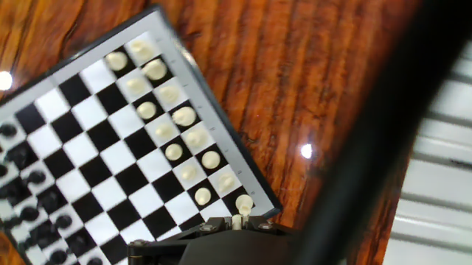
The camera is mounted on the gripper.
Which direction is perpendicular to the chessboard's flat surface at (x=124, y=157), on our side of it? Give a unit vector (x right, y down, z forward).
x=0.01, y=0.06, z=-1.00

